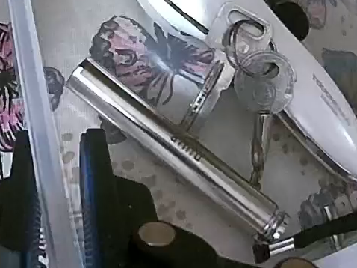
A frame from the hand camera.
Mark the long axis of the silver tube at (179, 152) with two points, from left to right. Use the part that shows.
(73, 71) and (284, 229)
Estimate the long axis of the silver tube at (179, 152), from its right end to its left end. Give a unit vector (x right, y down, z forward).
(-0.80, -0.60, -0.04)
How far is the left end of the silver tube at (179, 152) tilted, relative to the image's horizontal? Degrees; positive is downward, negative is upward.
-37
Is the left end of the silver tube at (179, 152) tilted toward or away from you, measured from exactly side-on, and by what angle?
Toward by 4°.
